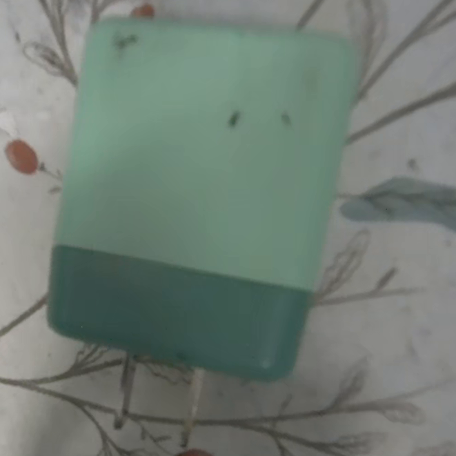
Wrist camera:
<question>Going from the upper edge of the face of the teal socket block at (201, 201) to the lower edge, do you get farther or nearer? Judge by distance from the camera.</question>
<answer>Nearer.</answer>
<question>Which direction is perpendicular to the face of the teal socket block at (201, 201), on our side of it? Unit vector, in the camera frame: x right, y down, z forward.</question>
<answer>x=-0.03, y=-0.12, z=-0.99</answer>
